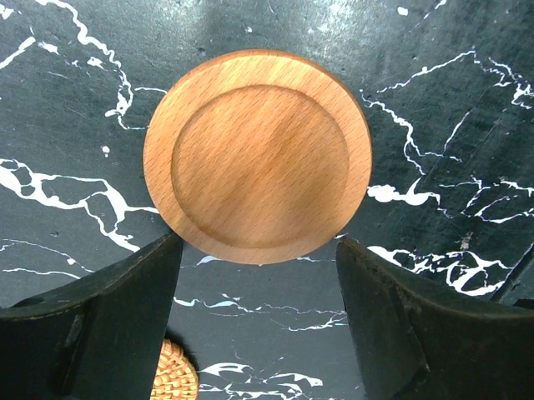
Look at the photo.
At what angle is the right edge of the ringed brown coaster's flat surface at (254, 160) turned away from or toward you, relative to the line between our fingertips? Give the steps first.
Normal (right, down, forward): x=0.05, y=0.50, z=-0.86
Line between the fingertips: x=1.00, y=0.00, z=0.01
Result: 3° away from me
